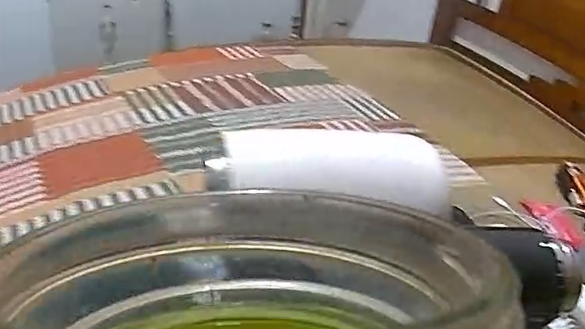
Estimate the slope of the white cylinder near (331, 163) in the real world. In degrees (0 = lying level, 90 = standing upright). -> 1 degree
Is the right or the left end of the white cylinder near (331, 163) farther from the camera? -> The right end
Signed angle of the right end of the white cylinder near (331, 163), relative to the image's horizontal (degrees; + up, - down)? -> -4
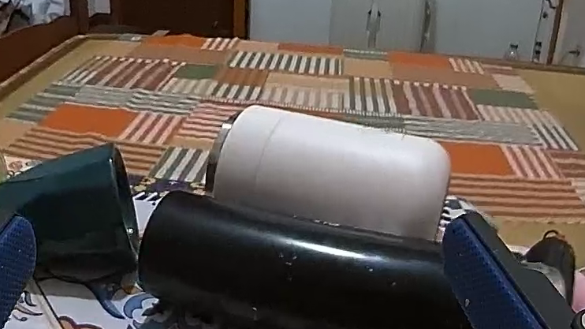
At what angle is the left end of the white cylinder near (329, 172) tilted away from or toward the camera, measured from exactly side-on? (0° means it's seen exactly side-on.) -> 13 degrees away from the camera
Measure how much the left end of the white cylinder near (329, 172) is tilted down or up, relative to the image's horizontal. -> 11 degrees up
